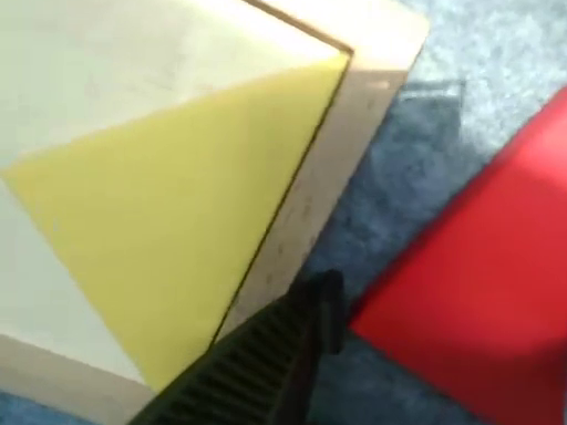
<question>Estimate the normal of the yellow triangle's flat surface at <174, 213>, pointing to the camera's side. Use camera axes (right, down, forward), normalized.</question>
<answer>(-0.16, 0.48, -0.86)</answer>
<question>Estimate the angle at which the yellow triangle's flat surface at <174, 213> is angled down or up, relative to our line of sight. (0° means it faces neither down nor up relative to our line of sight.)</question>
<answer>Down by 30 deg</answer>
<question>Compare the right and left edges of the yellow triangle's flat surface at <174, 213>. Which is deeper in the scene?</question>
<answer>The left edge</answer>
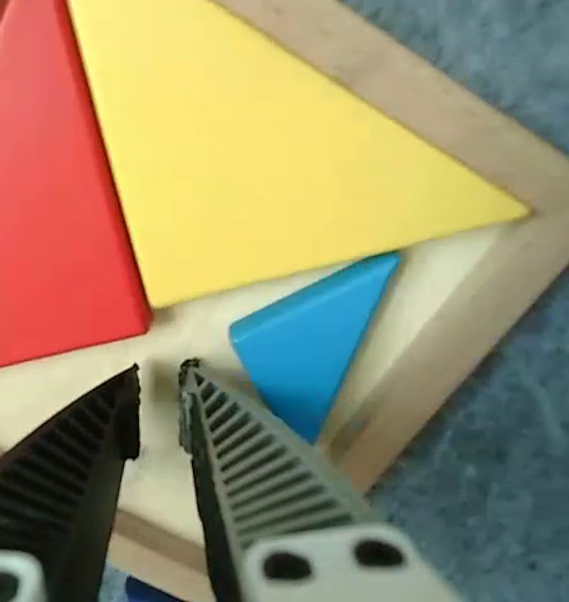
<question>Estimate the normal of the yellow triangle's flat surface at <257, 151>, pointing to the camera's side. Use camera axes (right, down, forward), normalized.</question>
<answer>(0.11, 0.33, -0.94)</answer>
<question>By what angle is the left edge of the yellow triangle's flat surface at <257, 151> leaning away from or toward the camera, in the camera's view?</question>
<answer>Toward the camera by 4 deg</answer>
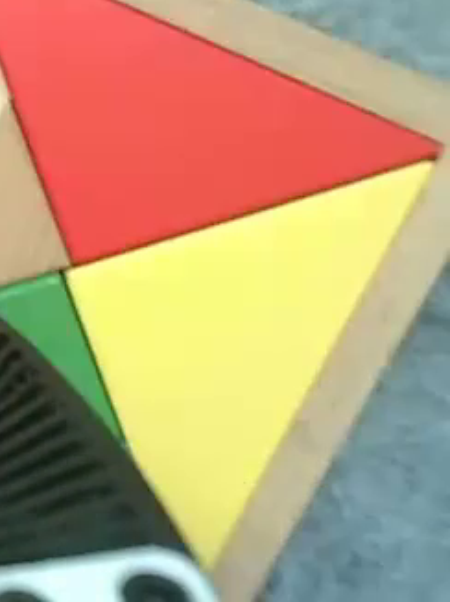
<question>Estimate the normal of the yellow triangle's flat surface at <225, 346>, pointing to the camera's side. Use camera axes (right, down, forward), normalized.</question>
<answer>(0.16, 0.24, -0.96)</answer>
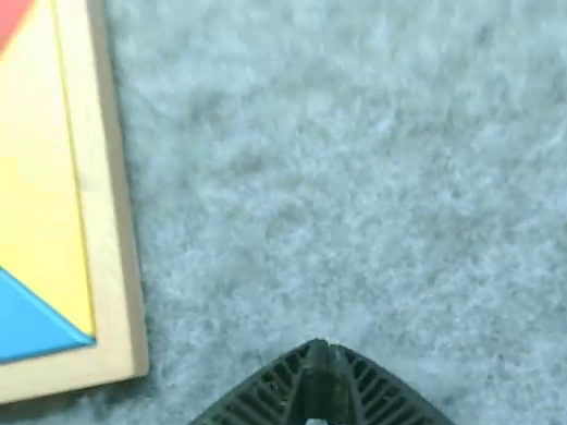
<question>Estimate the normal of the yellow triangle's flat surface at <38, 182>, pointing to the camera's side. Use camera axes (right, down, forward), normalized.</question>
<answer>(-0.23, -0.22, -0.95)</answer>
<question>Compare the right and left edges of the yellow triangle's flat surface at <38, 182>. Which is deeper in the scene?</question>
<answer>The left edge</answer>
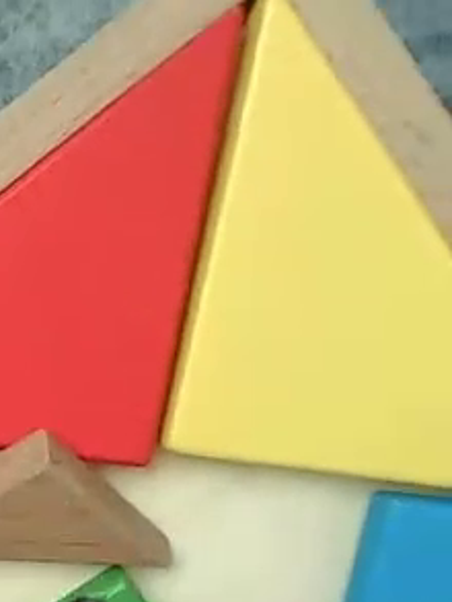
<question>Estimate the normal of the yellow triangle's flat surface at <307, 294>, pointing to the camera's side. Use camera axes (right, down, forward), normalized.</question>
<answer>(0.31, 0.04, -0.95)</answer>
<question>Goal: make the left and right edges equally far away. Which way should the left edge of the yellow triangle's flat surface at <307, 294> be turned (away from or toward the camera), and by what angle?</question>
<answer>Turn it away from the camera by 22 deg</answer>
